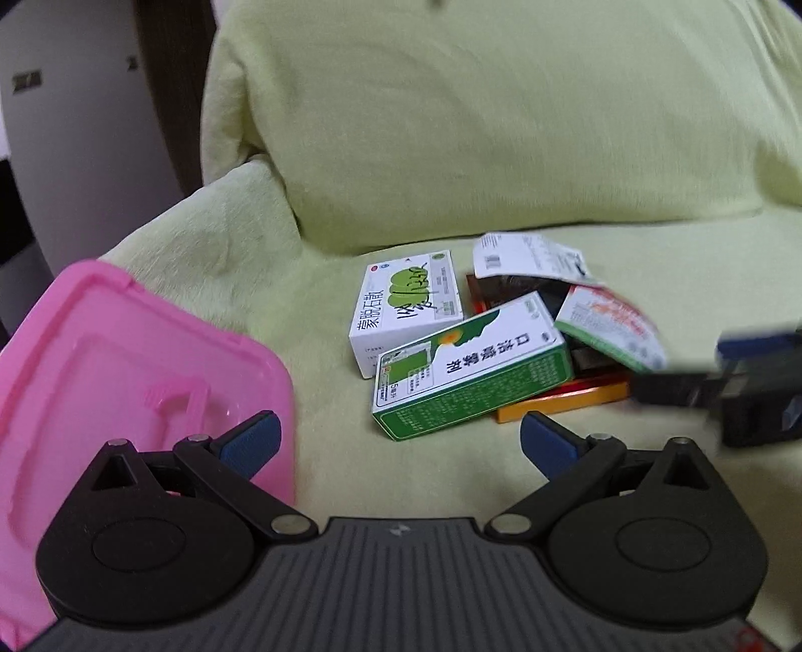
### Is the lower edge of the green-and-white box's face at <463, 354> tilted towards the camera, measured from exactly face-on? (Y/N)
Y

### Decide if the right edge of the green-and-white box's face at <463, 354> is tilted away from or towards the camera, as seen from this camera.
towards

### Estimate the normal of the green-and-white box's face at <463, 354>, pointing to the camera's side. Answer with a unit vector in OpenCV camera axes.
x=-0.46, y=-0.74, z=-0.49

